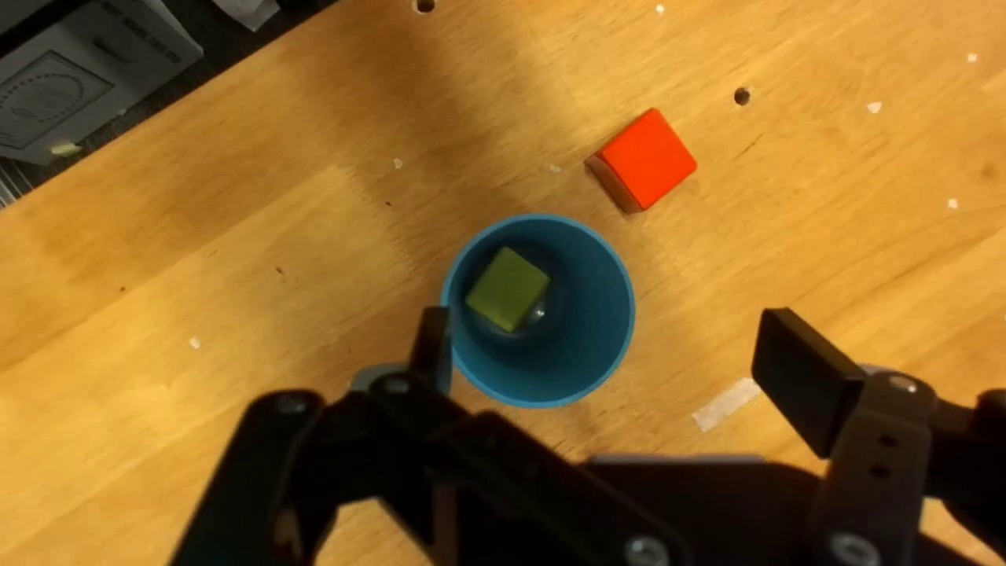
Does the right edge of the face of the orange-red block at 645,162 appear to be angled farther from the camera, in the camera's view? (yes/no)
Yes
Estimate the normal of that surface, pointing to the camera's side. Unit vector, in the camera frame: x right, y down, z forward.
(0.08, 0.11, -0.99)
